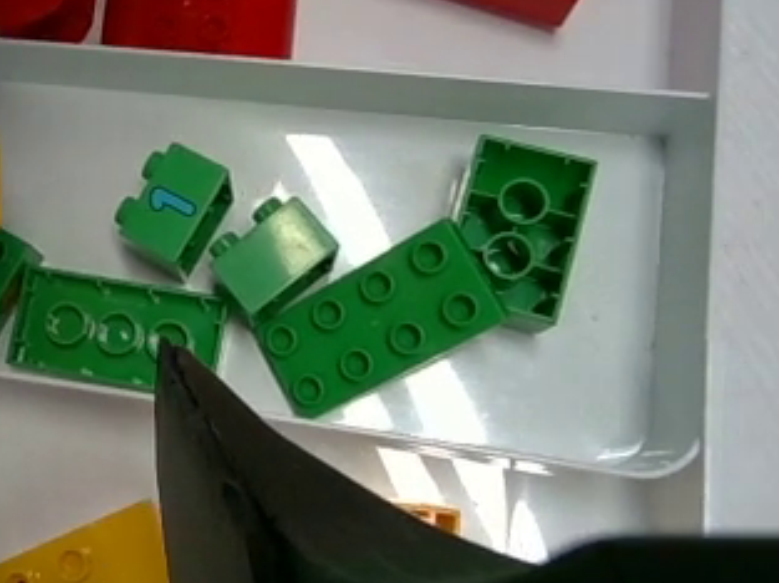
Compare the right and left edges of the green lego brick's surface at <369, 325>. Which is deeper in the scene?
The left edge.
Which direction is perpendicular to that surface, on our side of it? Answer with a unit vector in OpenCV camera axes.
(-0.24, 0.02, -0.97)
